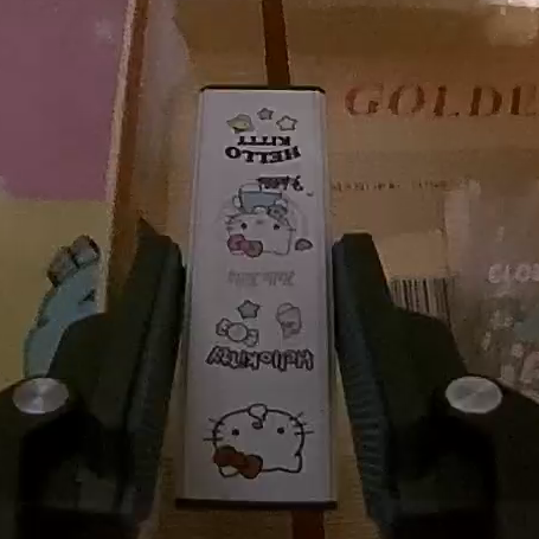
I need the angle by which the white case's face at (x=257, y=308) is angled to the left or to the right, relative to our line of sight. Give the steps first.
Normal (right, down, forward): [0.02, -0.35, -0.94]
Result: right by 1°
